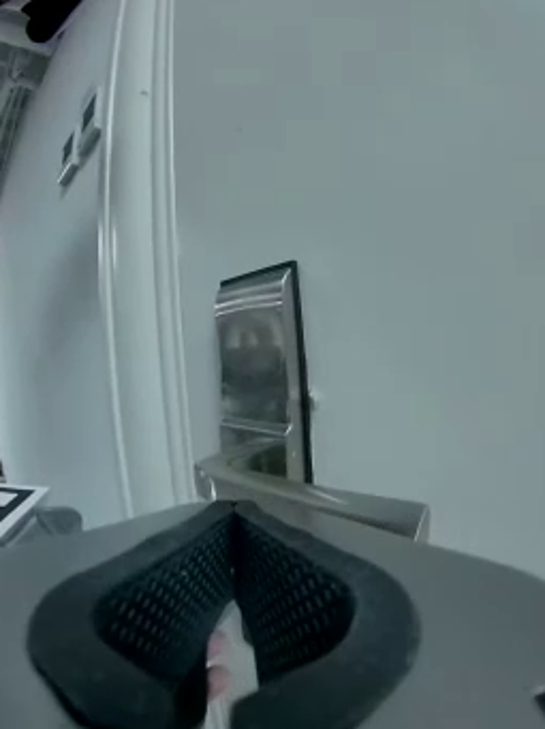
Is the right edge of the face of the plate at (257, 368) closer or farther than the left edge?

closer

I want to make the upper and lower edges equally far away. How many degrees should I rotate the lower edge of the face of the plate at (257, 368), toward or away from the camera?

turn it 4° toward the camera

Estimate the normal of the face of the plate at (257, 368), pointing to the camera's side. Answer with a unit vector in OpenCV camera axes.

x=-0.62, y=0.04, z=-0.78

